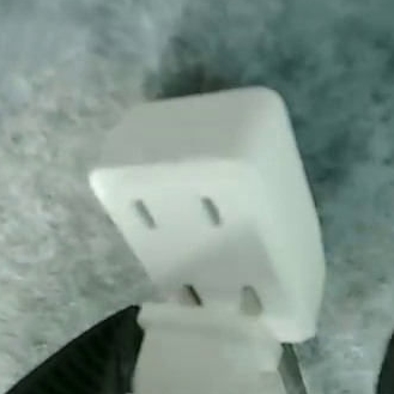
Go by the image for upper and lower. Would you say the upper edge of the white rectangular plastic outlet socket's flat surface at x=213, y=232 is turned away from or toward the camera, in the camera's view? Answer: Toward the camera
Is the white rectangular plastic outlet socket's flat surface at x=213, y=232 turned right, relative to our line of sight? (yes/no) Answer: No
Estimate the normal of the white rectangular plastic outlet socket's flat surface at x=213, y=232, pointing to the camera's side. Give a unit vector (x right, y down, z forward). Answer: [-0.29, 0.71, -0.64]
